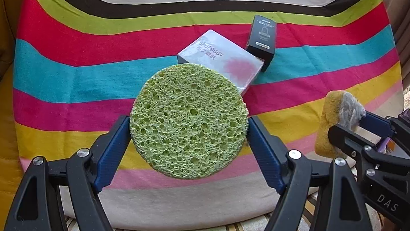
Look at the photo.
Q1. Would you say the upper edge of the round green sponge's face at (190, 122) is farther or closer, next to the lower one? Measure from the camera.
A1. Farther.

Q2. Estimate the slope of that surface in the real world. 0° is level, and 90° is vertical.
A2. 9°.

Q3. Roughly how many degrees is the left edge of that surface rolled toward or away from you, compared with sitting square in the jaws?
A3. 1° toward me.

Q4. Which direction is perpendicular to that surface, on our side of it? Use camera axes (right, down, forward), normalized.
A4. x=0.12, y=-0.25, z=-0.96

